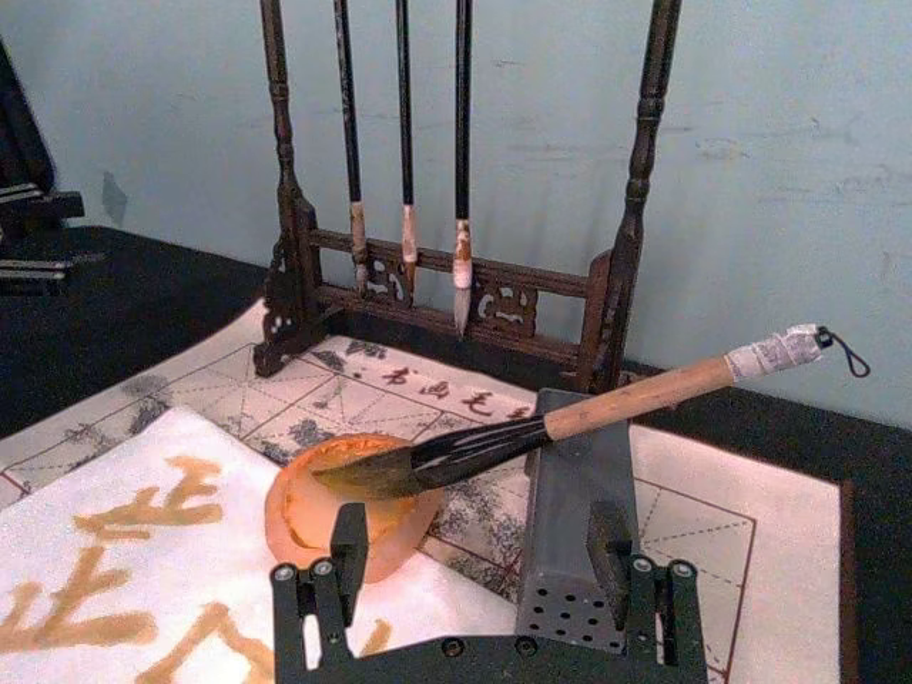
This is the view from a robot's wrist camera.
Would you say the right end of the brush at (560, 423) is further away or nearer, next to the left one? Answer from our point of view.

nearer

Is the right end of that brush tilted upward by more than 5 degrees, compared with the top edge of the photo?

yes

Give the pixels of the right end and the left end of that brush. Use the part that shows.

(830, 337) and (320, 499)

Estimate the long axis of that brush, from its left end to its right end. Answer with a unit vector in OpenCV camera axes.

x=0.87, y=-0.35, z=-0.34

